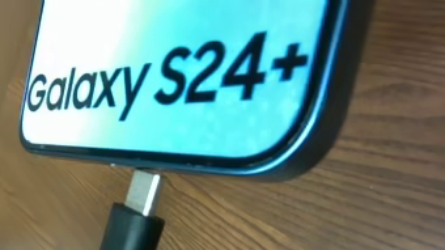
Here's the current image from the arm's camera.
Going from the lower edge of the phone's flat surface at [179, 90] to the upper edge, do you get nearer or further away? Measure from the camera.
further away
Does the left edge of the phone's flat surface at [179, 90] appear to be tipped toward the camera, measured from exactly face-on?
no
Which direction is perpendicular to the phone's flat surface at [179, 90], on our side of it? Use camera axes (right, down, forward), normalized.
(-0.58, -0.26, -0.77)
